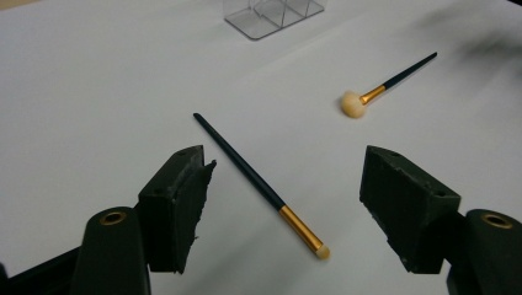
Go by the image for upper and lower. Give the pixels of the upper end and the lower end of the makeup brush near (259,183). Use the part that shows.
(195,113) and (327,257)
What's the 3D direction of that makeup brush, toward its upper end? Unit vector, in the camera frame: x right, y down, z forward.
(-0.65, -0.65, 0.40)
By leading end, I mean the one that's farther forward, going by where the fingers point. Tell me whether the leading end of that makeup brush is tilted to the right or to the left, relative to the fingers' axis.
to the left
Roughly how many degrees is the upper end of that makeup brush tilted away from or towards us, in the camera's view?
20° away from us
